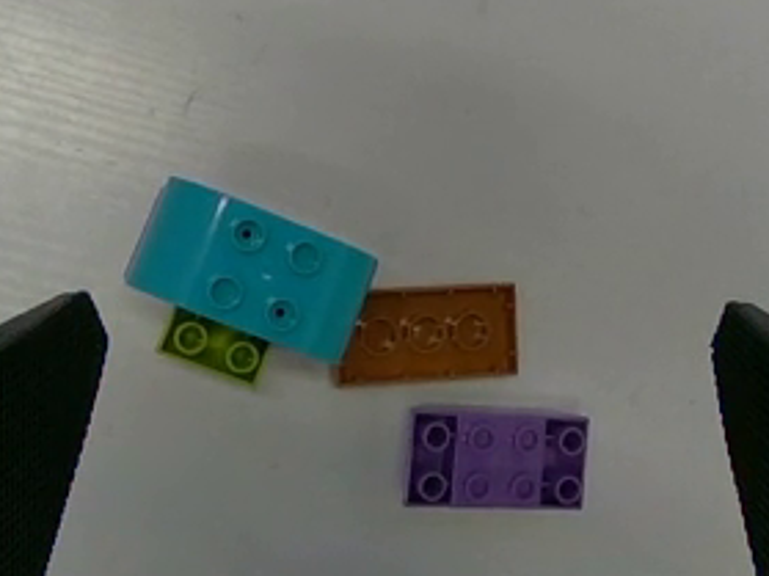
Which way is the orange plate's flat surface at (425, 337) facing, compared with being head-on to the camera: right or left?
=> Right
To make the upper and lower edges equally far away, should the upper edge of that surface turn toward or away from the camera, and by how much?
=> Turn it away from the camera by 3°
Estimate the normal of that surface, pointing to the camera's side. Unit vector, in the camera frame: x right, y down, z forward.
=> x=0.21, y=0.00, z=-0.98
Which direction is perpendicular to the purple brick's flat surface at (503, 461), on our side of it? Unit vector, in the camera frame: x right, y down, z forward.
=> x=0.24, y=-0.02, z=-0.97
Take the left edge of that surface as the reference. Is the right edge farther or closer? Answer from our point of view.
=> Farther
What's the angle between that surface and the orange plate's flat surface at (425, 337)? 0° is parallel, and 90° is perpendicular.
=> 2°
